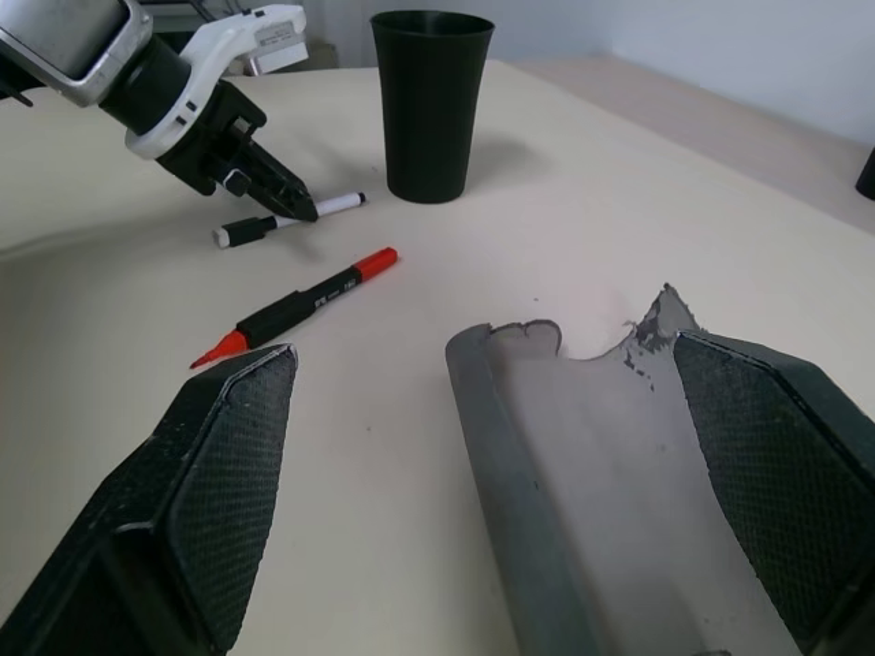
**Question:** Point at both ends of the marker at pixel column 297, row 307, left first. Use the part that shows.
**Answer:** column 191, row 367 and column 396, row 252

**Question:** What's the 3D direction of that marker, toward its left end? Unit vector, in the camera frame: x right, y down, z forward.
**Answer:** (-0.61, 0.46, -0.64)

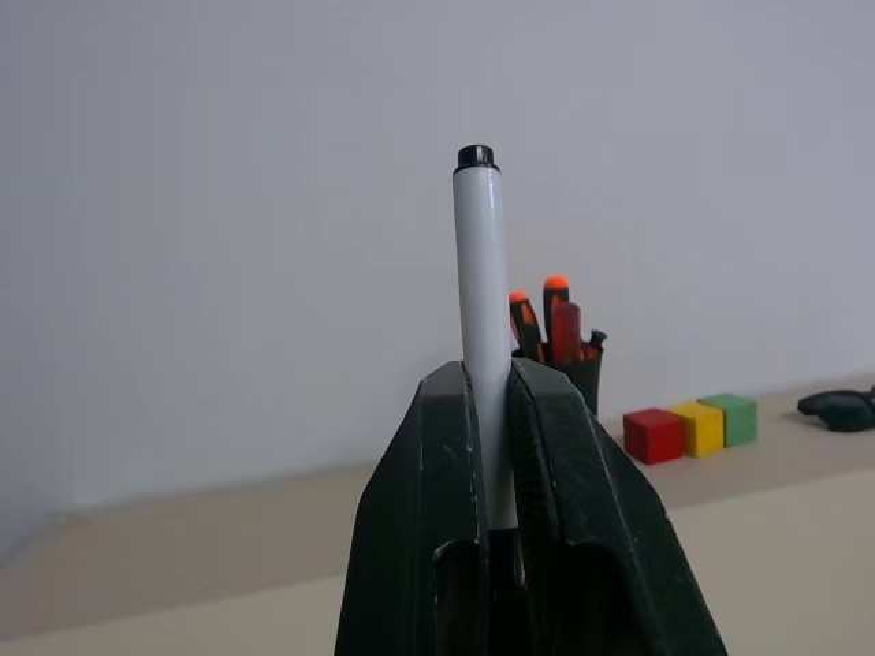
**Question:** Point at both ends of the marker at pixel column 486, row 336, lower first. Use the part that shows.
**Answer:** column 498, row 529 and column 473, row 145

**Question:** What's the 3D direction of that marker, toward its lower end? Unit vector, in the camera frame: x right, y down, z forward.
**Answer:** (0.05, 0.98, -0.18)

